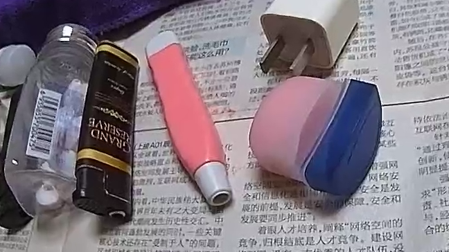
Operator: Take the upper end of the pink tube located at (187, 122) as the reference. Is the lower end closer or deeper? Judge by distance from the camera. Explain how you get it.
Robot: Ends: lower (224, 208); upper (156, 33)
Axis, upper to lower (right, down, forward): (0.34, 0.71, -0.62)
Result: closer
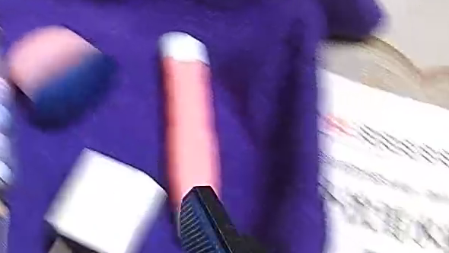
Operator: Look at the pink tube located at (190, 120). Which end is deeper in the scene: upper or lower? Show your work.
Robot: Ends: lower (194, 210); upper (183, 31)
Axis, upper to lower (right, down, forward): (0.10, 0.89, -0.45)
Result: upper
